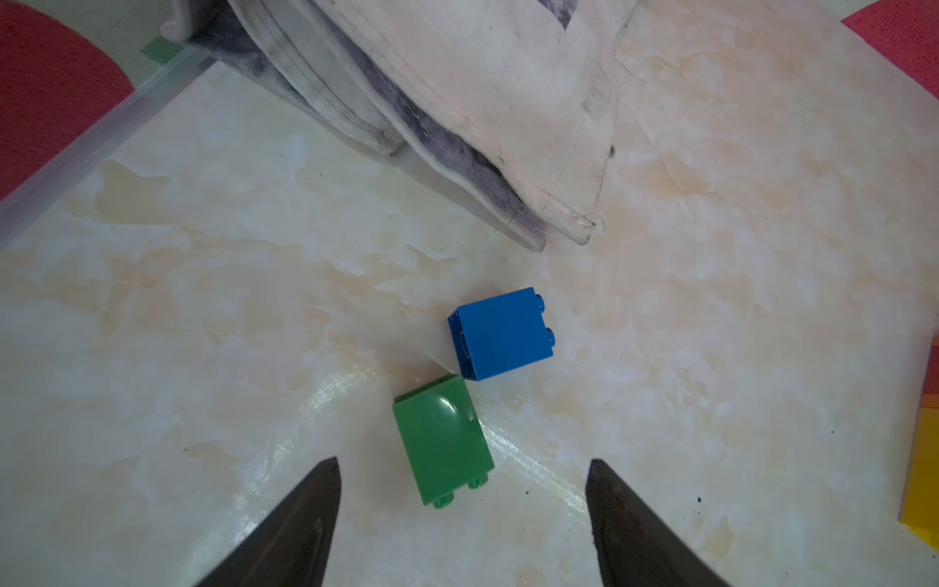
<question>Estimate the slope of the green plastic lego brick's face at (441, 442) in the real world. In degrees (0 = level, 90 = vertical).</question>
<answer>1°</answer>
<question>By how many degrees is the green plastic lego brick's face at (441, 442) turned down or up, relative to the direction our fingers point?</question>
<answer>Up by 38°</answer>
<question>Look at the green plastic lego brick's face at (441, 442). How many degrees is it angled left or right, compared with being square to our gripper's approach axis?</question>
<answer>Right by 14°</answer>
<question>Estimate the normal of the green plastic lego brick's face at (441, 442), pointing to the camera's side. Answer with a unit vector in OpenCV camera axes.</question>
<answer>[0.21, -0.18, -0.96]</answer>
